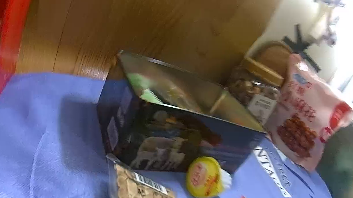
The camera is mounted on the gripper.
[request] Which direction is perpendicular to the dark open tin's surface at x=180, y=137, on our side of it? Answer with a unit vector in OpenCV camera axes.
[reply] [0.36, 0.50, -0.78]
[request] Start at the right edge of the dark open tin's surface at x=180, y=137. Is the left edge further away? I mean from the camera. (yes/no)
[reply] no
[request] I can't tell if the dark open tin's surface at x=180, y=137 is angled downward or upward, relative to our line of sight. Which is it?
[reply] down
